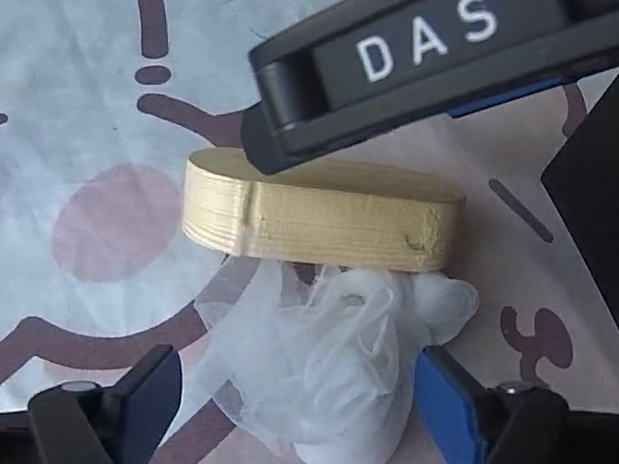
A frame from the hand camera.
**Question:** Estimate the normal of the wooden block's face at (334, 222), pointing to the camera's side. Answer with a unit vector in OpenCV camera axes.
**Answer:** (0.11, 0.29, -0.95)

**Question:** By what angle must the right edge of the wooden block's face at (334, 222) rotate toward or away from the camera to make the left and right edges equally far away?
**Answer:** Turn it toward the camera by 9 deg.

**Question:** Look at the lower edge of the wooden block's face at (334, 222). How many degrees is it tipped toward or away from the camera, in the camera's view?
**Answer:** Away by 16 deg.

